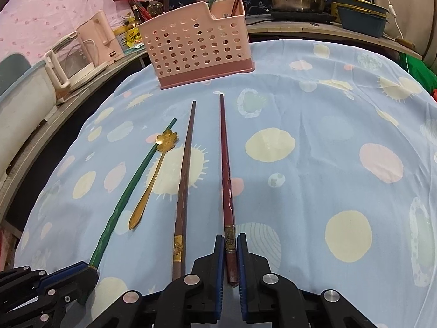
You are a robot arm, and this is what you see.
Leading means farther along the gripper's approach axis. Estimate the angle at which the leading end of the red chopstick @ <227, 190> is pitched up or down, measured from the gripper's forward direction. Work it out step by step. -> Ends: upper <221, 94>; lower <233, 286>
Axis, lower to upper (right, down, forward): x=-0.02, y=-0.70, z=0.72
Fingers: x=0.06, y=-0.11, z=0.99
Result: 38 degrees up
